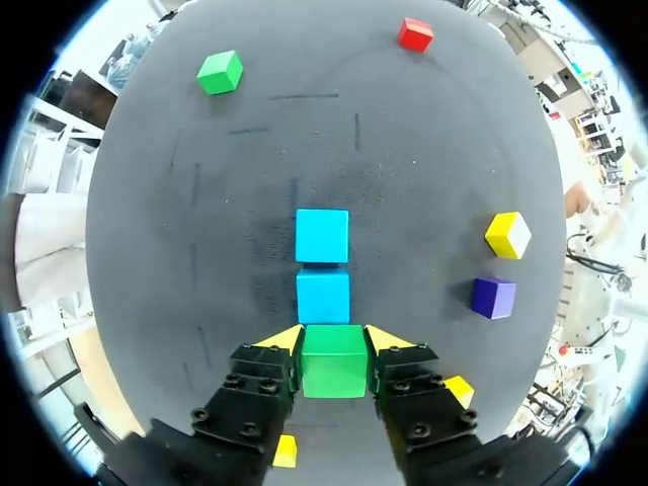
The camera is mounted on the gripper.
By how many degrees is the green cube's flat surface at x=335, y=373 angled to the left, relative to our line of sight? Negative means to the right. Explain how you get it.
Normal (right, down, forward): x=-0.05, y=-0.06, z=-1.00
Result: 0
